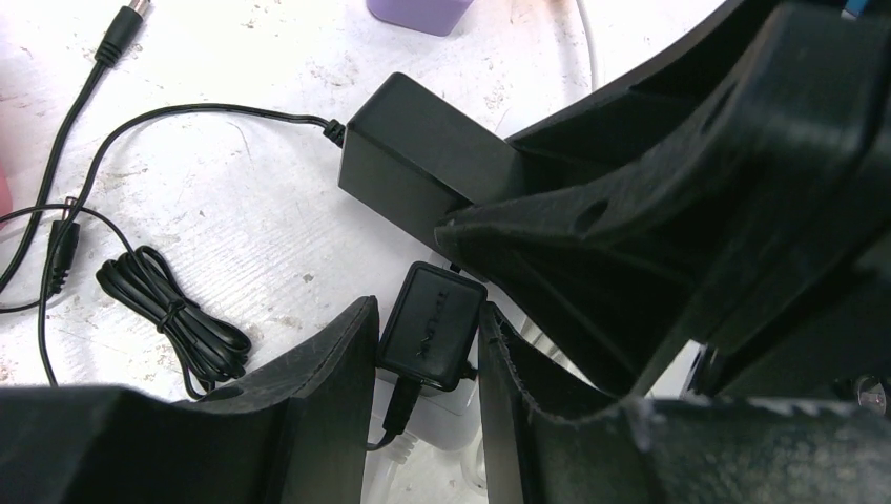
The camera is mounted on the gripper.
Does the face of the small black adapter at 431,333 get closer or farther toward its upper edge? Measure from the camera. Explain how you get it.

Normal (right, down, forward): [0.16, -0.32, -0.94]
Result: Farther

